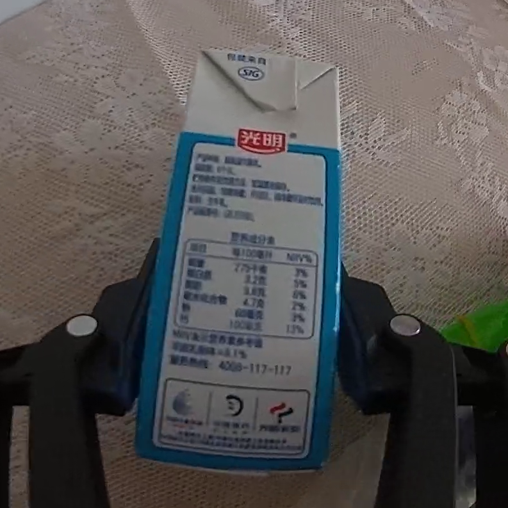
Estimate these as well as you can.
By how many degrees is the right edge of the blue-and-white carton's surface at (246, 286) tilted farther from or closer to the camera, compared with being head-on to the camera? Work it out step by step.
Normal (right, down, forward): x=0.07, y=-0.22, z=-0.97
Result: 3 deg farther.
